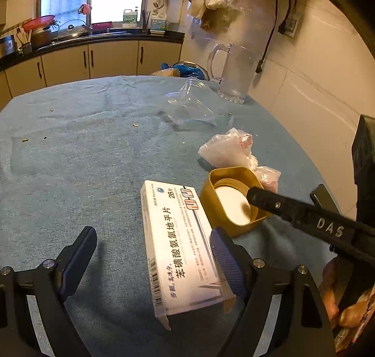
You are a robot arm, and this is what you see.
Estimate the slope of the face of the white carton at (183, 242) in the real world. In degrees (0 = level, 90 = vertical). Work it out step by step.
Normal (right, down, forward): [0.37, -0.72, -0.59]
Up: [0.26, -0.62, -0.74]
Result: 12°.
